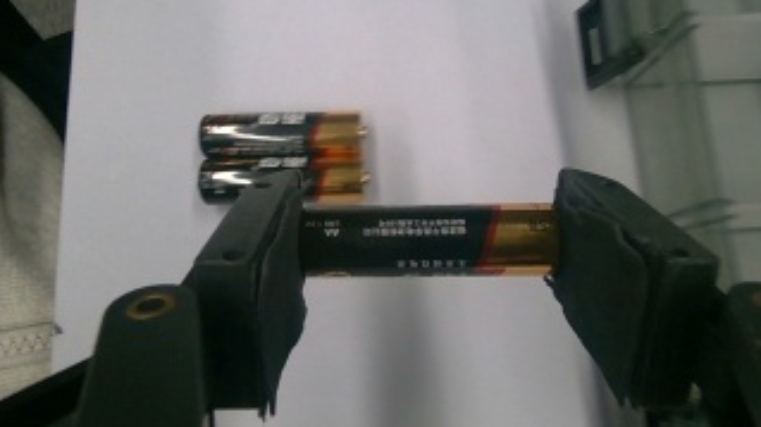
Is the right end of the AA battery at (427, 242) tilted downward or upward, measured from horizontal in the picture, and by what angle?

0 degrees

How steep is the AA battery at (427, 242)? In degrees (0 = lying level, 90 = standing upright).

2 degrees

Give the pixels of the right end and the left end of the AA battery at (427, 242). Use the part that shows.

(557, 241) and (301, 242)

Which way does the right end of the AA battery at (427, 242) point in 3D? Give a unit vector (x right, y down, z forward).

[1.00, -0.01, -0.05]

